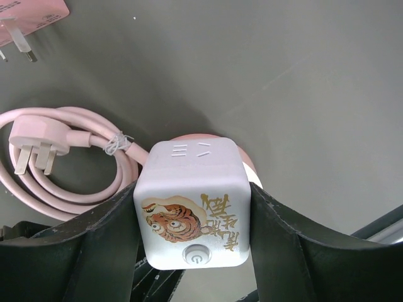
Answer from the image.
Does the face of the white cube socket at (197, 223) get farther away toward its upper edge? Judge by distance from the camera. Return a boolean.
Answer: False
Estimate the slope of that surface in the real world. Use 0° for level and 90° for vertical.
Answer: 5°.
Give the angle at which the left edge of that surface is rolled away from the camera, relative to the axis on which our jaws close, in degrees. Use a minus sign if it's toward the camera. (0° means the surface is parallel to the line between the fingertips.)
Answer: 2
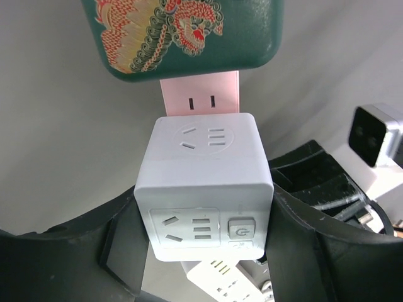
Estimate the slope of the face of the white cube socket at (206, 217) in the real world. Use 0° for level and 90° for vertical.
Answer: 24°.
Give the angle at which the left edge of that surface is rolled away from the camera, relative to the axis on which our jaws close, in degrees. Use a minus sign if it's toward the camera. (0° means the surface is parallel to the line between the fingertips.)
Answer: -1
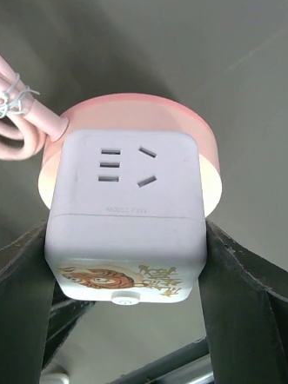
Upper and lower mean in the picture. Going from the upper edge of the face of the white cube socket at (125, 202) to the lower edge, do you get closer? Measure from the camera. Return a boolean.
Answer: True
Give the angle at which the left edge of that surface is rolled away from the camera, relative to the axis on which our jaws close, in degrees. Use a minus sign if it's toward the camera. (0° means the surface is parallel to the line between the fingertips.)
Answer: -1
